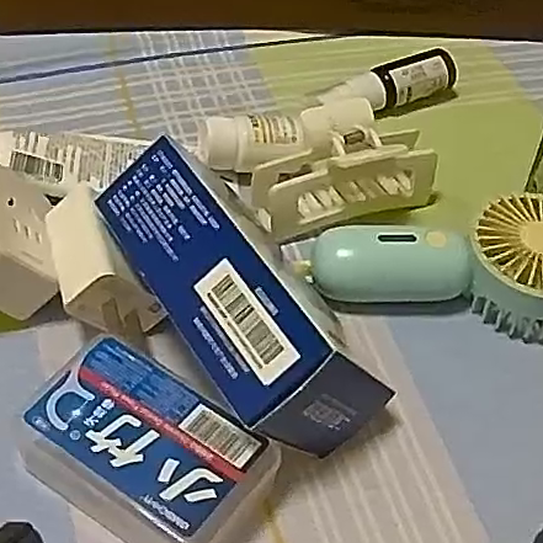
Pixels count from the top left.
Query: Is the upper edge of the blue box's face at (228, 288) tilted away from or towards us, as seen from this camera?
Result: away
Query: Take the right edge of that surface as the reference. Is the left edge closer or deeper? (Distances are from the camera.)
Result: deeper
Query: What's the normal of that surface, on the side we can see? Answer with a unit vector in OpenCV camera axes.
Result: [-0.43, -0.33, -0.84]
